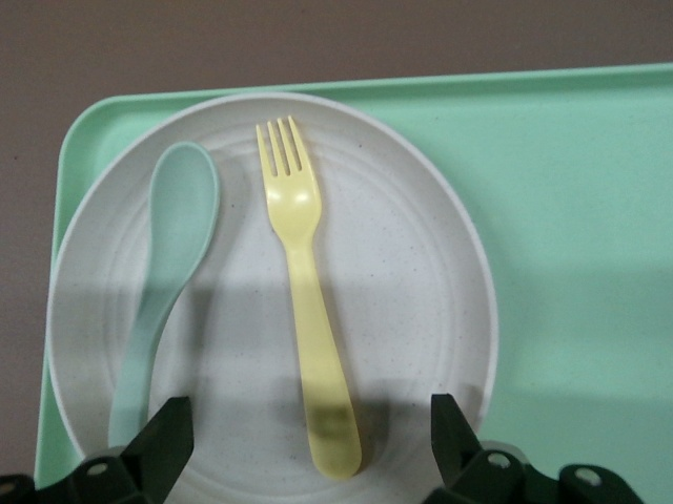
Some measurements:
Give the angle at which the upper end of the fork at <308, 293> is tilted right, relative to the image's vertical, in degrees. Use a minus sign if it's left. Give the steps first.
Ends: upper <276, 118>; lower <342, 479>
Result: -10
